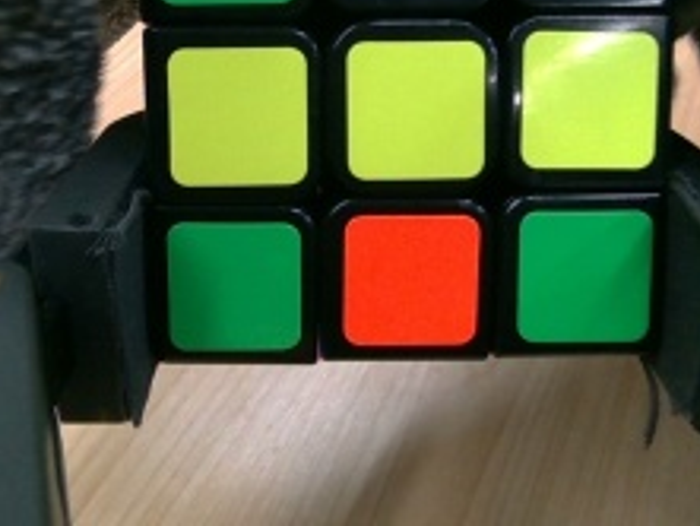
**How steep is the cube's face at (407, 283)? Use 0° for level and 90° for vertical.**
58°.

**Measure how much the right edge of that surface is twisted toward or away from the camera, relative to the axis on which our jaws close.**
Toward by 2°.

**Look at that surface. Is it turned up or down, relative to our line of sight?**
Down.

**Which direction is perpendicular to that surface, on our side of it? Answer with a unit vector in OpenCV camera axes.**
(0.02, 0.32, -0.95)

